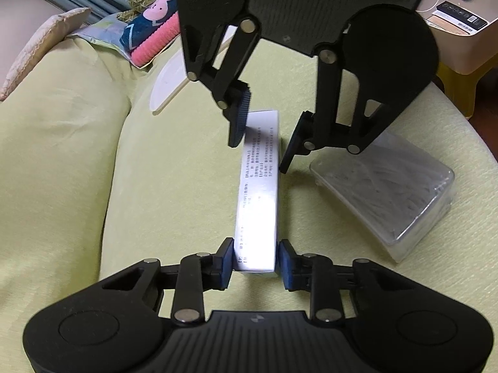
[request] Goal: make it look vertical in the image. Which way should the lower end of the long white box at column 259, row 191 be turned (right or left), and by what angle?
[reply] Turn it right by 4 deg
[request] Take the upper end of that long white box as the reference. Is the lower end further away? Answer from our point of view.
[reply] No
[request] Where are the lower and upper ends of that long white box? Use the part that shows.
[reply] column 254, row 272 and column 264, row 109
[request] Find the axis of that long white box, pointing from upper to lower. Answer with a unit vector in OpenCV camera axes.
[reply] x=-0.08, y=0.91, z=-0.41
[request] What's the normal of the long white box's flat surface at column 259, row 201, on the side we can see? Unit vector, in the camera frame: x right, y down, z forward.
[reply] x=-0.13, y=-0.41, z=-0.90
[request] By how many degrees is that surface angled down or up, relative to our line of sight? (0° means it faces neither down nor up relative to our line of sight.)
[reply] Up by 21 deg
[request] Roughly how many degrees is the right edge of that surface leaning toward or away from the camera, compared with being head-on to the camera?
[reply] Toward by 6 deg
